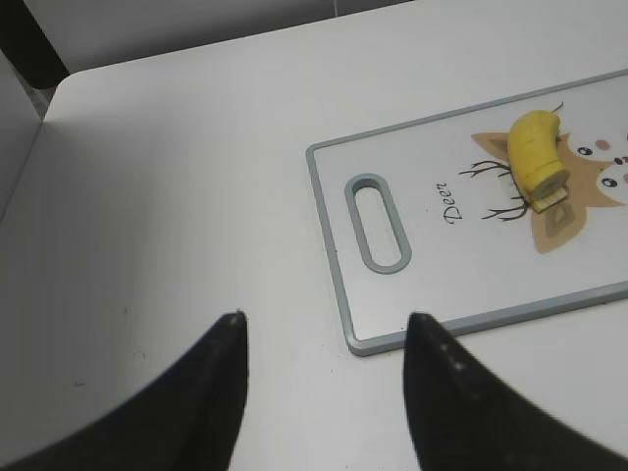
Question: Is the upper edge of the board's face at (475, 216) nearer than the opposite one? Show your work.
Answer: Normal (right, down, forward): [-0.15, -0.59, -0.79]
Result: no

